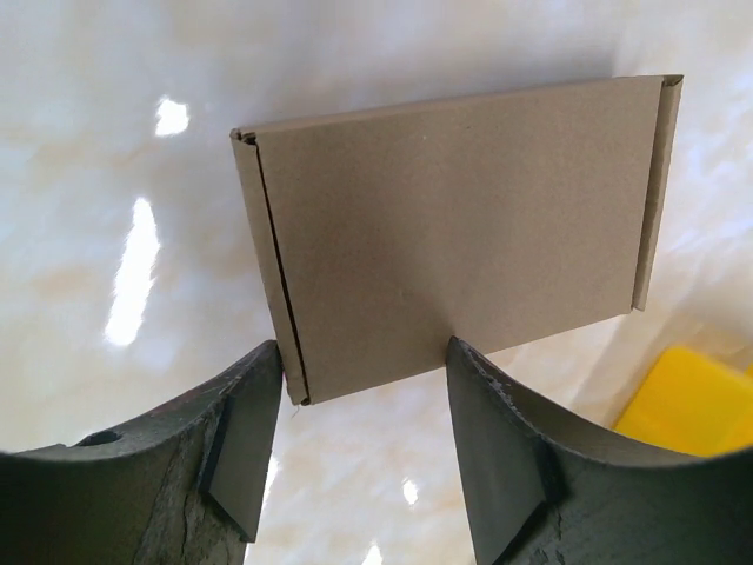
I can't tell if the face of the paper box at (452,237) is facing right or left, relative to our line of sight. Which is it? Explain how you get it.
Normal (right, down, forward): [0.28, 0.36, -0.89]
Result: Right.
